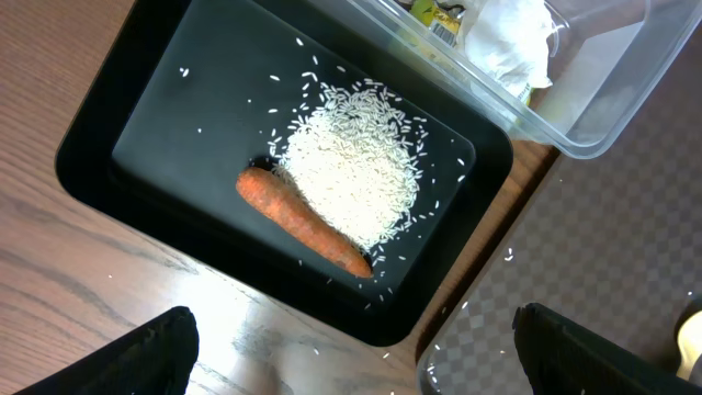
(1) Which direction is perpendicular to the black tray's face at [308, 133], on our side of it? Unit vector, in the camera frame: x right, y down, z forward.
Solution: (0.10, 0.14, -0.99)
